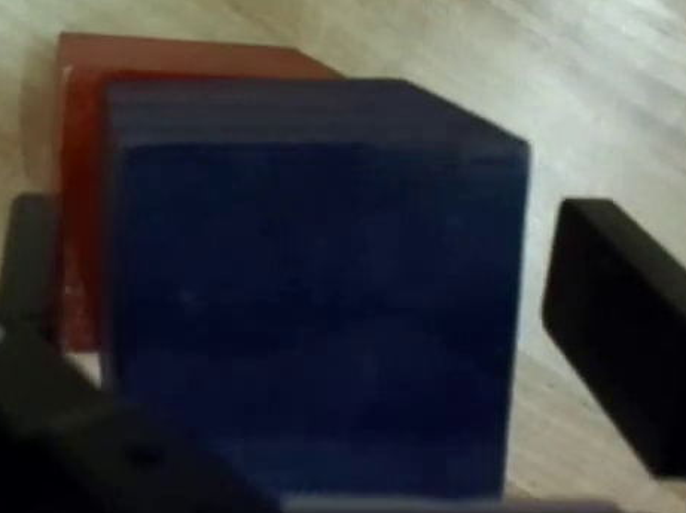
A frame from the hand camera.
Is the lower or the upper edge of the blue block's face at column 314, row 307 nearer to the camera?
The upper edge
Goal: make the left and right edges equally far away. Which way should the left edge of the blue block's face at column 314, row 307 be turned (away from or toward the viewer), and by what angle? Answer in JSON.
{"turn": "away", "degrees": 14}
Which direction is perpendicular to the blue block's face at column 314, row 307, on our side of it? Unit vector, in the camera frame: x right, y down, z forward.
x=0.25, y=0.29, z=-0.92
